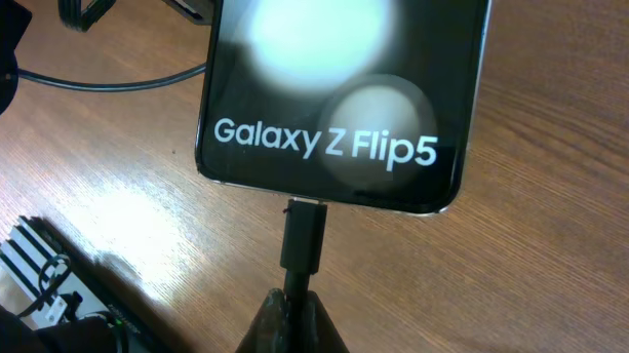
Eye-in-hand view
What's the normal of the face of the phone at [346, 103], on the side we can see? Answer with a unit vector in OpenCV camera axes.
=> x=-0.15, y=0.01, z=-0.99
